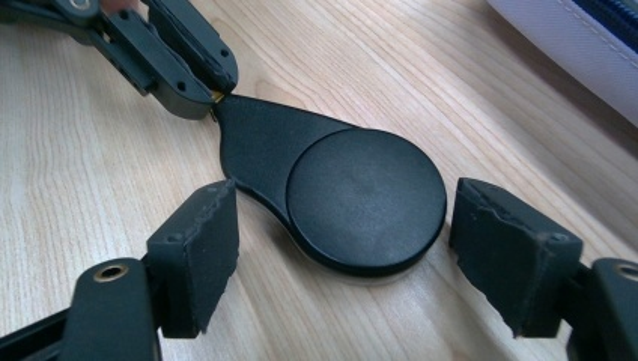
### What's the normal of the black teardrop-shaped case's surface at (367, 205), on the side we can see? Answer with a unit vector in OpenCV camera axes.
x=-0.03, y=-0.46, z=-0.89

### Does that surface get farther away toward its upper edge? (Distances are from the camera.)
Yes.

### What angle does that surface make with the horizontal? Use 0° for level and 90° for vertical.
4°.

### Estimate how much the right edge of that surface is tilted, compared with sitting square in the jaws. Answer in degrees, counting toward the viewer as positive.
3

